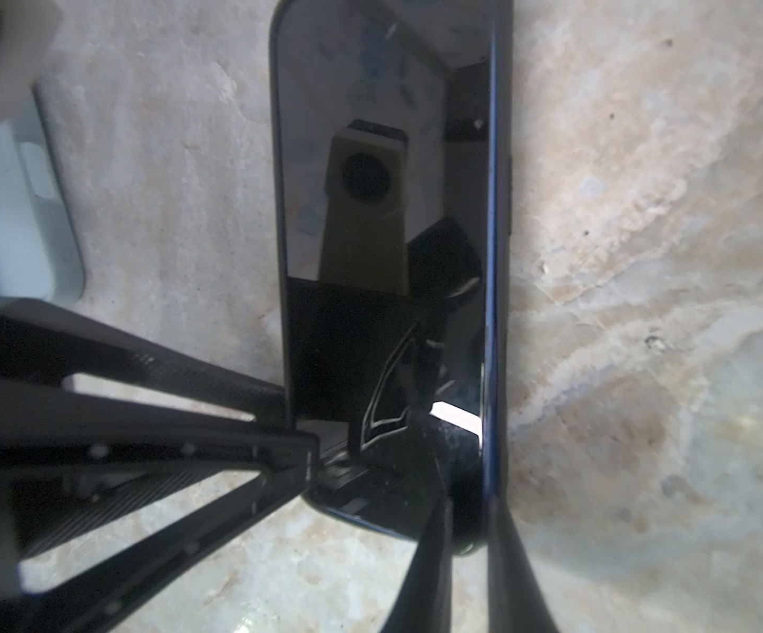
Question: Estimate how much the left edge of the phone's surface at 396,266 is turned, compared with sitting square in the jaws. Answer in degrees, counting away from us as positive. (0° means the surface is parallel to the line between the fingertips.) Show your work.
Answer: Normal (right, down, forward): (-0.50, 0.10, -0.86)
Line between the fingertips: (0.97, 0.00, -0.23)
Result: 17

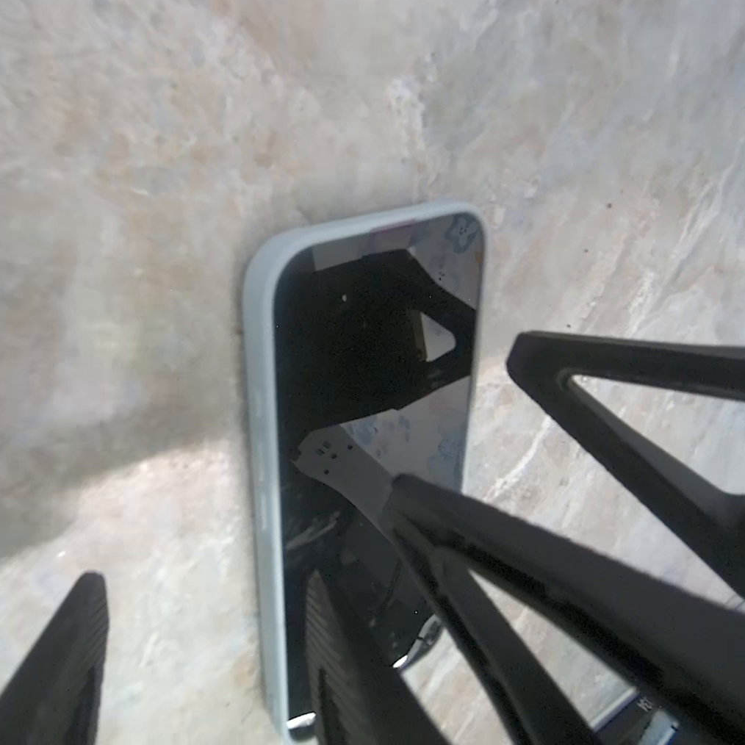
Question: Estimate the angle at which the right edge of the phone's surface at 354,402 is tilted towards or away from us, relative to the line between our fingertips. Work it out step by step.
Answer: Normal (right, down, forward): (0.70, 0.34, -0.63)
Line between the fingertips: (0.94, -0.02, 0.33)
Result: Away by 26°.

